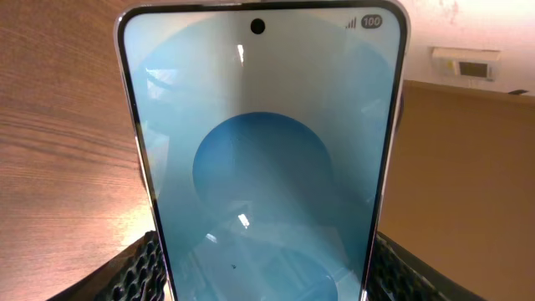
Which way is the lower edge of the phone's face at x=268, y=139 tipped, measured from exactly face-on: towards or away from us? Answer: away
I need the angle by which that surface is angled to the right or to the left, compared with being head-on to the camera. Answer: left by 2°
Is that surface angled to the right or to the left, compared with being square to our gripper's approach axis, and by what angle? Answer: left by 2°
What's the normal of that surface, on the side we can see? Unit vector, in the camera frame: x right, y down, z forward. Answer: [-0.04, 0.37, -0.93]
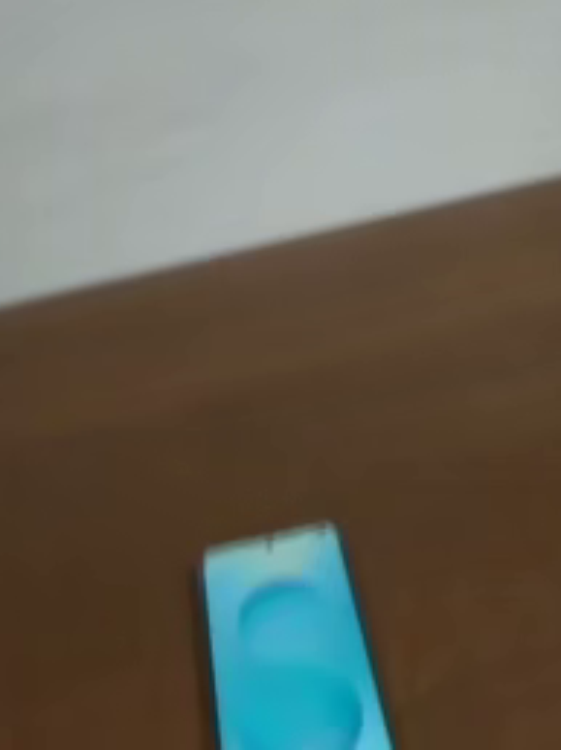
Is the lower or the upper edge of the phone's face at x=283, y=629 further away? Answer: upper
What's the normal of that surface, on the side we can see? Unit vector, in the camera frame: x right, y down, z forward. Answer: [-0.12, -0.75, -0.65]
